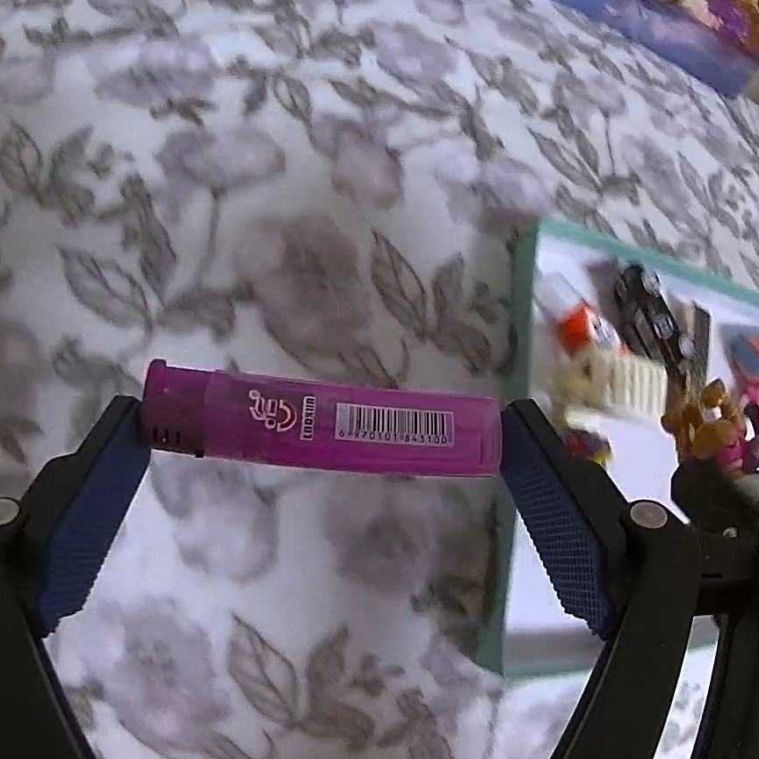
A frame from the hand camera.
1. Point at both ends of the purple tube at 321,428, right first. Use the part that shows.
502,441 and 141,402
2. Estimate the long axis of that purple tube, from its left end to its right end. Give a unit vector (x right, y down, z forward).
x=0.98, y=0.10, z=0.15
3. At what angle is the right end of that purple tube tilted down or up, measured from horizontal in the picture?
6 degrees down
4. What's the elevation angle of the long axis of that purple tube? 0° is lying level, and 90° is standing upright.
7 degrees
